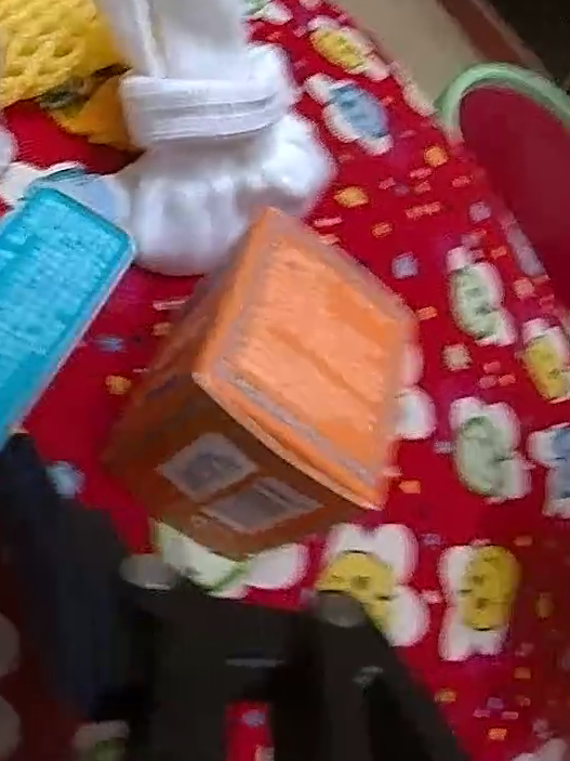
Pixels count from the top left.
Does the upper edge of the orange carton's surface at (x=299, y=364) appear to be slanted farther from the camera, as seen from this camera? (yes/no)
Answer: Yes
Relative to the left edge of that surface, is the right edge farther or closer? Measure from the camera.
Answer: Farther
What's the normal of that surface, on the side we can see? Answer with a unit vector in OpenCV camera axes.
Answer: [0.57, -0.38, -0.73]
